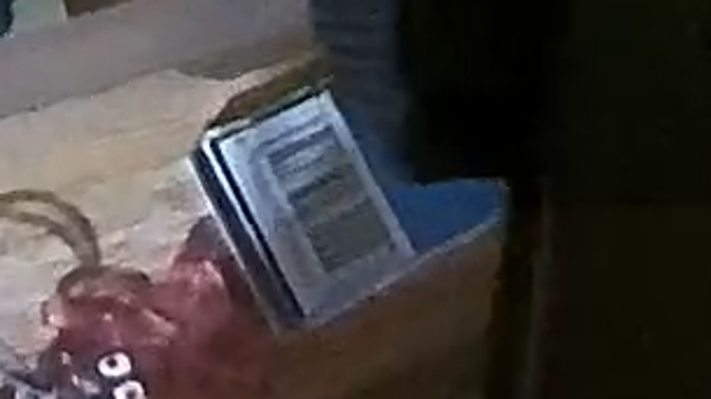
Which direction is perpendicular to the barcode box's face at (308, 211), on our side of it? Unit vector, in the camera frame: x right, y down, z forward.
(0.22, -0.06, -0.97)
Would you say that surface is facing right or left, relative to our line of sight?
Right.
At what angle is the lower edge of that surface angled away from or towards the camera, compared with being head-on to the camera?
3° towards.
